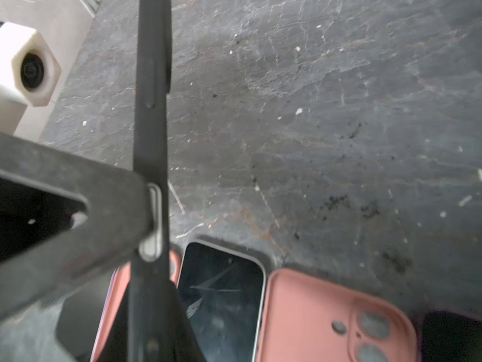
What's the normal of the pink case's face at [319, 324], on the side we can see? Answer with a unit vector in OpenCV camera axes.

x=-0.22, y=-0.31, z=-0.93

